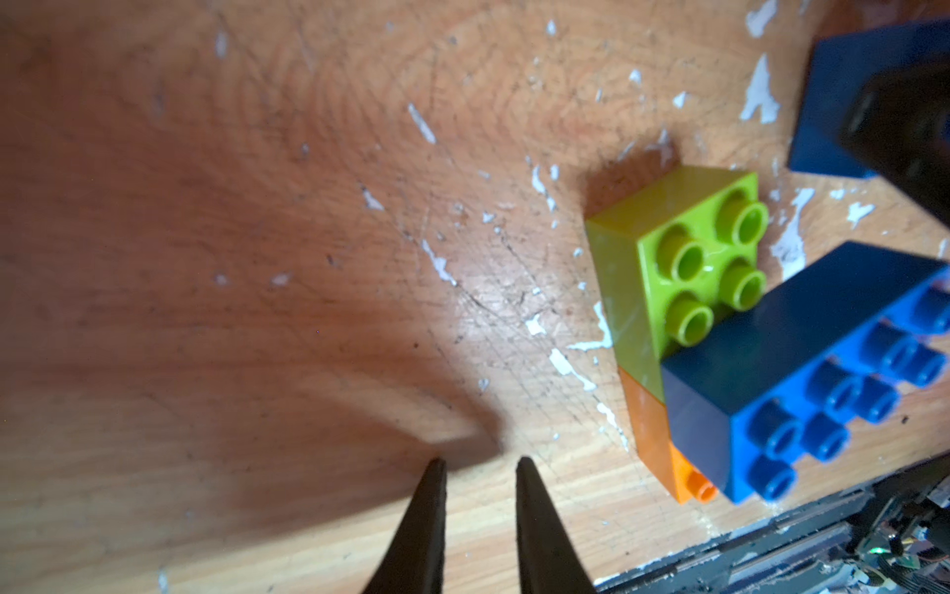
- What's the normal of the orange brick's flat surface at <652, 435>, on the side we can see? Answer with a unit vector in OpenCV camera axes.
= x=-0.89, y=0.44, z=-0.11
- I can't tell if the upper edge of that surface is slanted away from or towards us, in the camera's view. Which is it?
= towards
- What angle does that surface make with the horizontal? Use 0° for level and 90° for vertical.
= 89°
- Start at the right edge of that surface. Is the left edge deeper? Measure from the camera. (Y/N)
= Y
